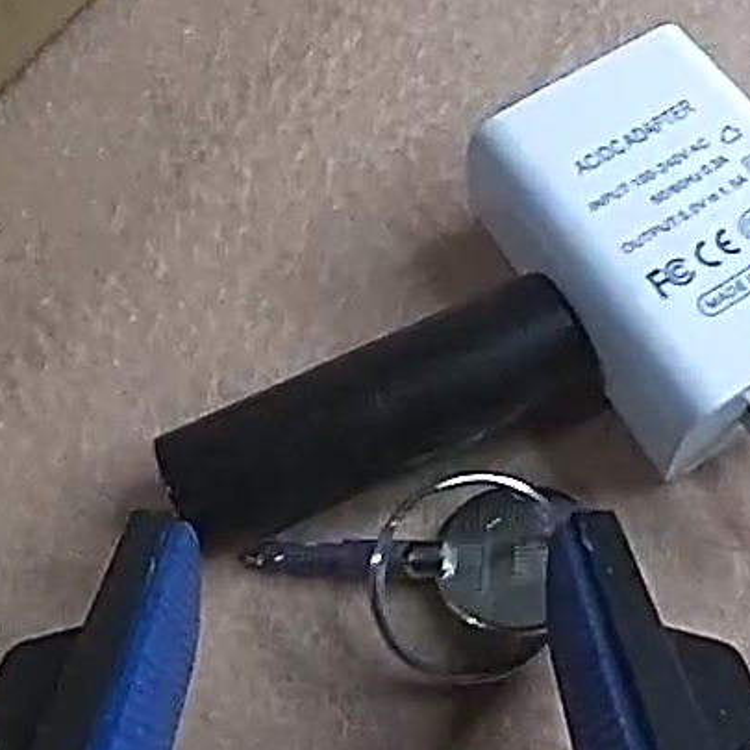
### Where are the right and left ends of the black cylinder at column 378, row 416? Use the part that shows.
column 584, row 323 and column 170, row 505

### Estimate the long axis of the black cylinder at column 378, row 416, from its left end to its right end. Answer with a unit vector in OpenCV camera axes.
x=0.91, y=-0.40, z=0.09

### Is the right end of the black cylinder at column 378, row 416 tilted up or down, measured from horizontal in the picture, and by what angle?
24 degrees up.

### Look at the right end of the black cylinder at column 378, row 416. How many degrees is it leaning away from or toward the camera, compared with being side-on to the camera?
5 degrees away from the camera.

